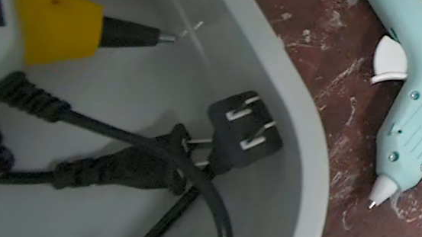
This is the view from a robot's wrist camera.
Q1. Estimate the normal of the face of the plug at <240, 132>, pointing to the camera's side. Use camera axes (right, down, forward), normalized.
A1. (-0.14, -0.14, -0.98)

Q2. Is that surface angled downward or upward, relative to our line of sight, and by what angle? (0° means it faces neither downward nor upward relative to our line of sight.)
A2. up by 7 deg

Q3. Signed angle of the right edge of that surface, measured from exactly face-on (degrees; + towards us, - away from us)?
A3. 6

